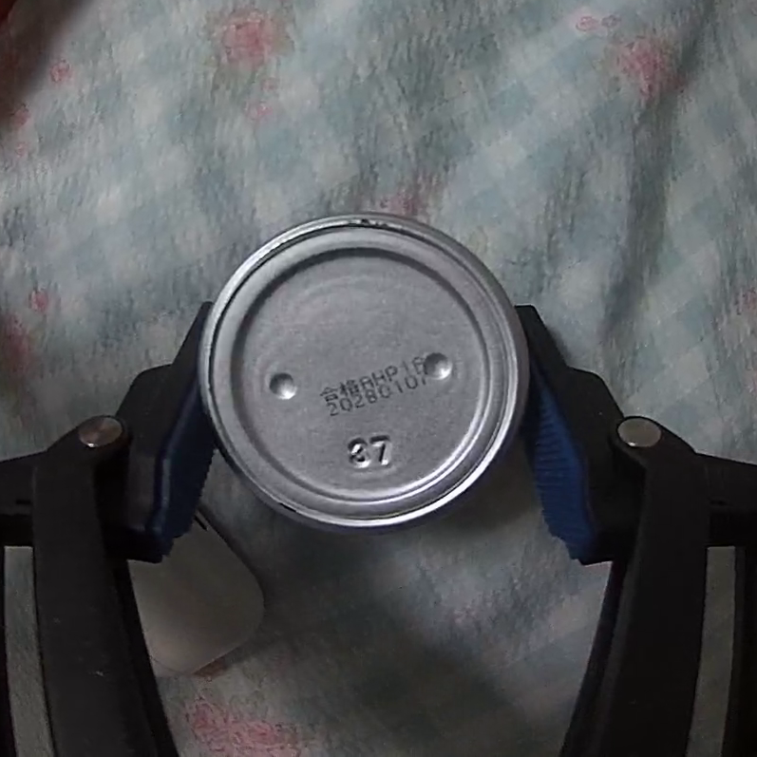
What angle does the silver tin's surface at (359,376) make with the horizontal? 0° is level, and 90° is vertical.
4°.

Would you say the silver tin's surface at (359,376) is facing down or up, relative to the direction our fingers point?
Up.

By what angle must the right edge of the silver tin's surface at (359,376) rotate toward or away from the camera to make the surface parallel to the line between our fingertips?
Turn it away from the camera by 5°.

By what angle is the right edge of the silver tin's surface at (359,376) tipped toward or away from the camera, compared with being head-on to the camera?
Toward by 6°.

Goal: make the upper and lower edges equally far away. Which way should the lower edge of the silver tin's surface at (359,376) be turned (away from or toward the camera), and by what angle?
Turn it toward the camera by 7°.

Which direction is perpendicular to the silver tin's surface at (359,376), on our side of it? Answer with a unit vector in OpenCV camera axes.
x=-0.07, y=0.12, z=-0.99

